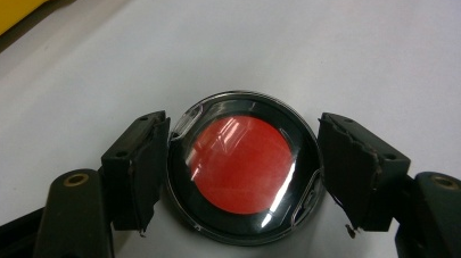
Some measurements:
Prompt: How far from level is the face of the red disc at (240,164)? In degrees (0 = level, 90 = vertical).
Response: 2°

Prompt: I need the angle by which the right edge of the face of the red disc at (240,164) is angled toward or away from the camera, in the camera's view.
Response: away by 7°

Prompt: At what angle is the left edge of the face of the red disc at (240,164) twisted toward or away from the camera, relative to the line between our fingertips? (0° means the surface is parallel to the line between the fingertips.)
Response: toward by 2°

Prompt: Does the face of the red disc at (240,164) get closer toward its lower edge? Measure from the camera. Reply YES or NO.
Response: YES

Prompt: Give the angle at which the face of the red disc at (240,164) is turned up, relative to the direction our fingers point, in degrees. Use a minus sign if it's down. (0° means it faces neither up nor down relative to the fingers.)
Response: 44

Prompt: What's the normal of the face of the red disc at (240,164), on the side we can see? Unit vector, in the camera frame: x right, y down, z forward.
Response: (0.08, -0.41, -0.91)

